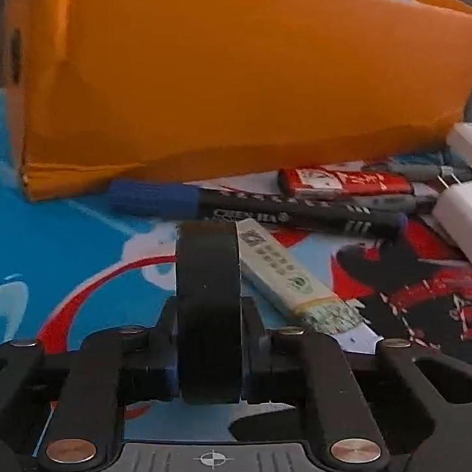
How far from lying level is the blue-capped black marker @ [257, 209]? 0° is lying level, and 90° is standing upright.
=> 0 degrees
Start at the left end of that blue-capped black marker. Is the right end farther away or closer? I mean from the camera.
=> farther away
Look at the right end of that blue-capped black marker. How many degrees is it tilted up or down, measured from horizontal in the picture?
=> 6 degrees down
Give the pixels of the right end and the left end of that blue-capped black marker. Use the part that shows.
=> [404, 224] and [109, 194]
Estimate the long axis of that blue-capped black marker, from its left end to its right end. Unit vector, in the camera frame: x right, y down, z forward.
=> (0.98, 0.09, 0.19)
